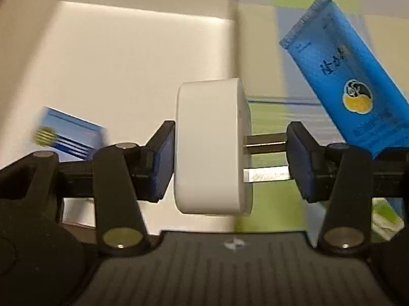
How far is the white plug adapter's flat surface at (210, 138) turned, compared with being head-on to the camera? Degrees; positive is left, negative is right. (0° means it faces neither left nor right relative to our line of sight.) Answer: 10
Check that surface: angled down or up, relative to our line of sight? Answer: up
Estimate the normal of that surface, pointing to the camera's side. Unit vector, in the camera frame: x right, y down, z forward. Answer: x=-0.17, y=-0.28, z=-0.94
